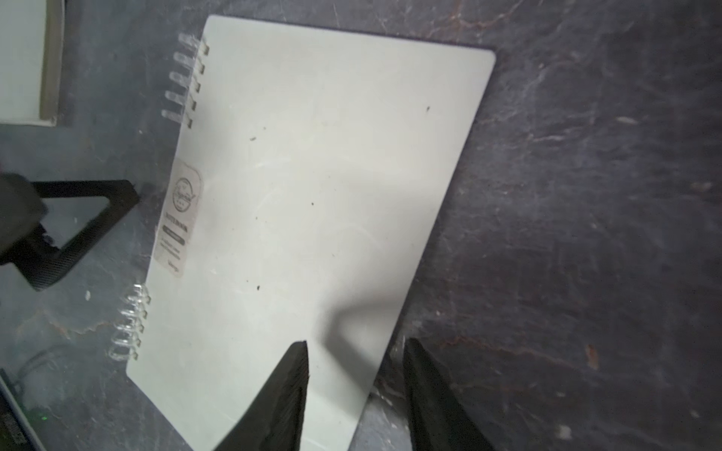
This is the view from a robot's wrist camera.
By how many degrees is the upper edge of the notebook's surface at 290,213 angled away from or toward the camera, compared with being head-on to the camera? Away from the camera by 2 degrees.
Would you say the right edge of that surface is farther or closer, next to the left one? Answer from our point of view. Closer.
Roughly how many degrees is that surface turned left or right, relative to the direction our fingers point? Left by 24 degrees.
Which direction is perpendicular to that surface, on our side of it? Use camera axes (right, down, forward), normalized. (-0.35, 0.01, -0.94)
